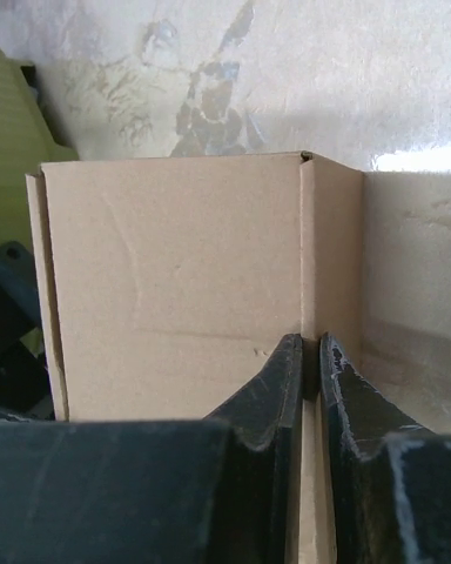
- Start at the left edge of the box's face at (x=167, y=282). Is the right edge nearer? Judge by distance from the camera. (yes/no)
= Yes
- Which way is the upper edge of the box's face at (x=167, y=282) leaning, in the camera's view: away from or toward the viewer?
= Toward the viewer
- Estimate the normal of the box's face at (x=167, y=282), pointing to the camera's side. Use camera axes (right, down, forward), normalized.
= x=-0.51, y=0.17, z=-0.84
